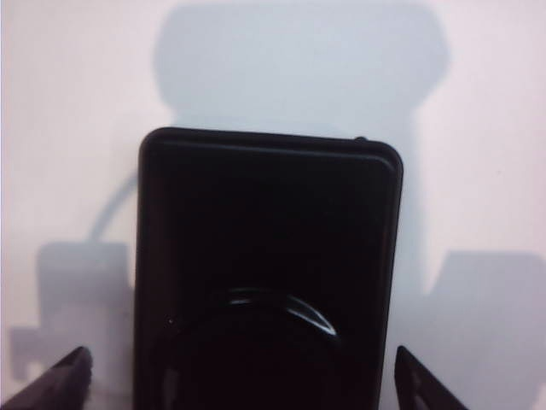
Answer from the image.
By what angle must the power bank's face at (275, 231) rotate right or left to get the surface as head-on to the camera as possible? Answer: turn it 3° right
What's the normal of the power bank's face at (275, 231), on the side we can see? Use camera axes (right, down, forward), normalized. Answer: x=-0.07, y=0.06, z=-1.00
